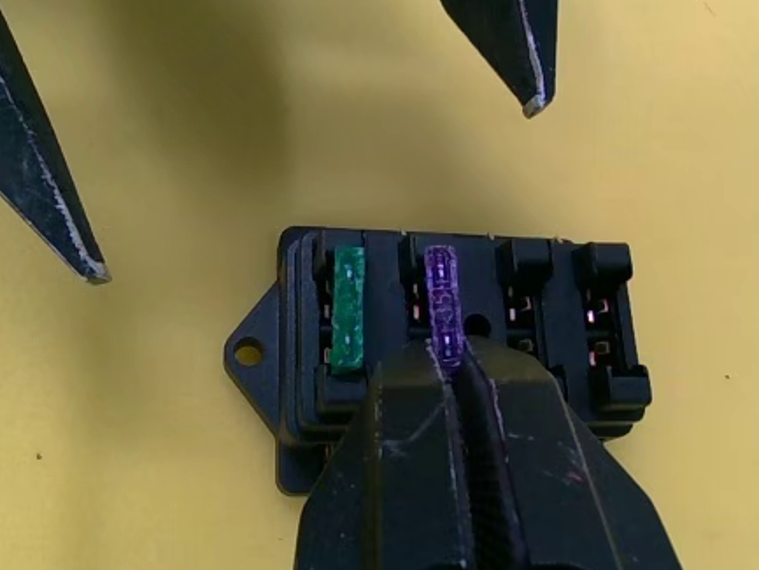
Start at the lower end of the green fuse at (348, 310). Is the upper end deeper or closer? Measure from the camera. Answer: Deeper.
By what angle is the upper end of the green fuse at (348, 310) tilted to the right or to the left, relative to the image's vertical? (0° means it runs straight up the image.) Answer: Right by 2°.
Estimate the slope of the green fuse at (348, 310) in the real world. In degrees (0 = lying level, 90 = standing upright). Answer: 1°.
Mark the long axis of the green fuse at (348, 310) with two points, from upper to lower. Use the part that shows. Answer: (350, 247) and (346, 373)
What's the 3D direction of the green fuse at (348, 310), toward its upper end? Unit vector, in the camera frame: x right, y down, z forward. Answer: x=0.02, y=-0.95, z=0.32
